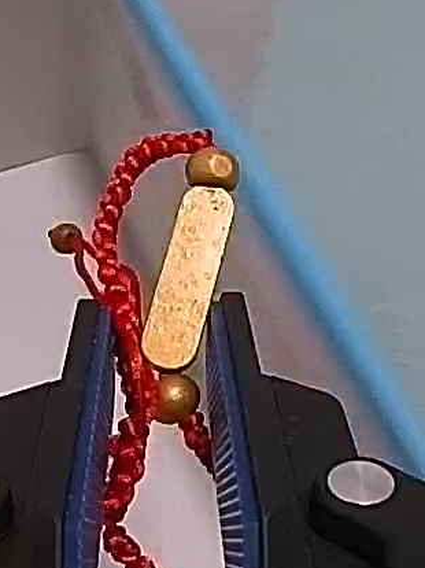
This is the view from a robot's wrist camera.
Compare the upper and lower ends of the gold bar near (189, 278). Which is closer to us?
Lower.

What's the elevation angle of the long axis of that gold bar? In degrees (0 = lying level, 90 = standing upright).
13 degrees.

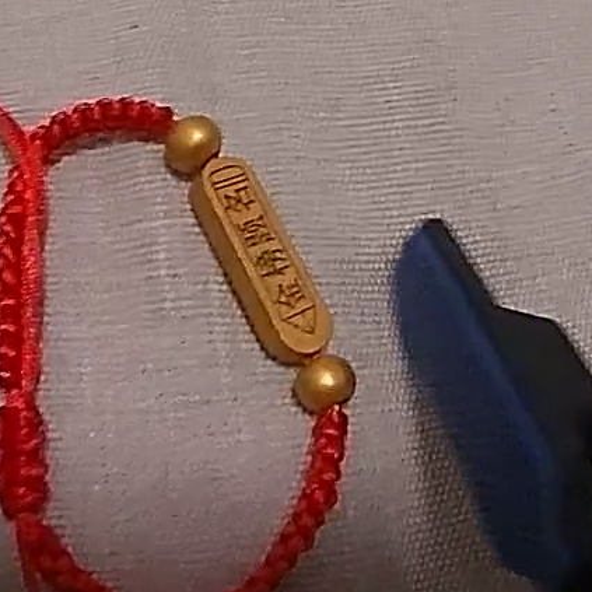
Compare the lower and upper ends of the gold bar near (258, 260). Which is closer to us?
Lower.

